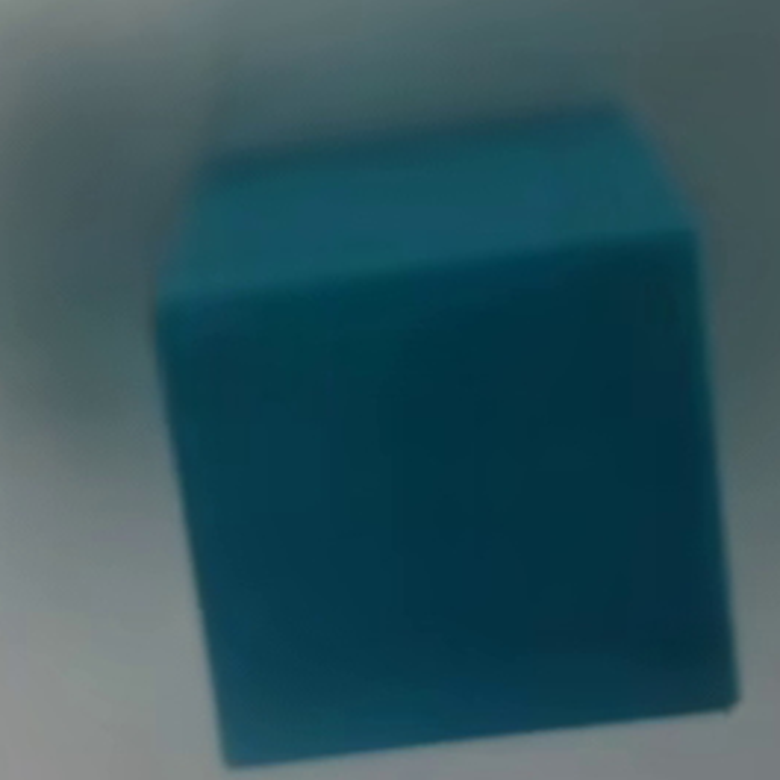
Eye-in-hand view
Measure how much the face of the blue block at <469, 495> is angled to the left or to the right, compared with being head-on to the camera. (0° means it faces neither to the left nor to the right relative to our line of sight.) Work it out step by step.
Normal (right, down, forward): (0.00, 0.26, -0.96)
Result: 3° to the right
